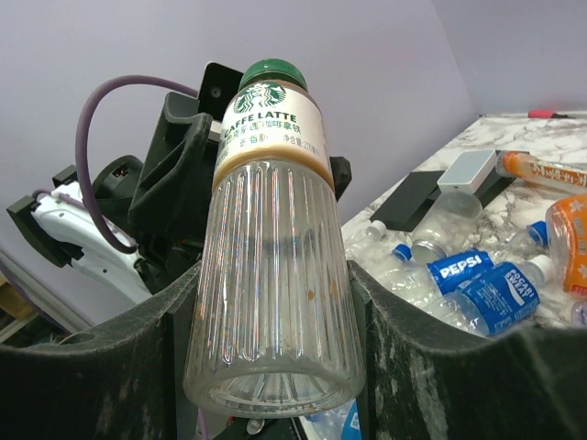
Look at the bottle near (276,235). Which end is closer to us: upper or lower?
Lower.
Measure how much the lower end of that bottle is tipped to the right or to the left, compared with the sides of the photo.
0 deg.
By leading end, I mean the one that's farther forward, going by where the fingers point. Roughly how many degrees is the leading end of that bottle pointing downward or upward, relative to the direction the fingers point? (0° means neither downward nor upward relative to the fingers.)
Up by 2 deg.
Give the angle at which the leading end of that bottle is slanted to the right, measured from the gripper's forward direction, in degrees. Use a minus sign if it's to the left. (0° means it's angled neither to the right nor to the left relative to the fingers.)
-2
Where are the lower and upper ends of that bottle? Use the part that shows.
(276,417) and (277,59)
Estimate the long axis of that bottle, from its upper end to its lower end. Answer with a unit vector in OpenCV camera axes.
(0.03, 0.78, -0.62)
